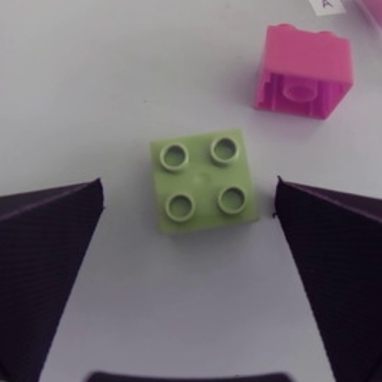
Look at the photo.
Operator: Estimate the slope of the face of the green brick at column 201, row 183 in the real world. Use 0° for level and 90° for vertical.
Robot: 5°
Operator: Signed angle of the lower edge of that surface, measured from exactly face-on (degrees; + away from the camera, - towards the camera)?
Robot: -6
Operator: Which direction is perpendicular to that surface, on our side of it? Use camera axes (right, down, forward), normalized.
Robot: [-0.04, -0.08, -1.00]
